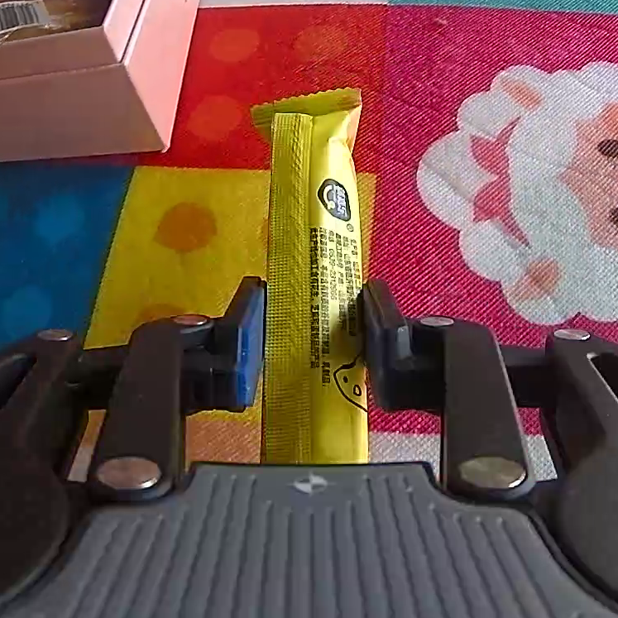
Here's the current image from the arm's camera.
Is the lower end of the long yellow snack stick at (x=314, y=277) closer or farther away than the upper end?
closer

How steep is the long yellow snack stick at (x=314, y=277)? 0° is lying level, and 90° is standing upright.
7 deg

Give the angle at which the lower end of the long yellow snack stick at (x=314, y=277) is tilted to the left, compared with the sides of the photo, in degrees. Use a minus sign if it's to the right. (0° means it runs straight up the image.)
-1

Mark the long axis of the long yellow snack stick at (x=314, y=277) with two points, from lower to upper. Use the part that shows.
(x=316, y=464) and (x=312, y=89)

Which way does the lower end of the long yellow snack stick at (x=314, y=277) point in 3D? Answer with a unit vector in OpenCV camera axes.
x=0.01, y=0.97, z=-0.25

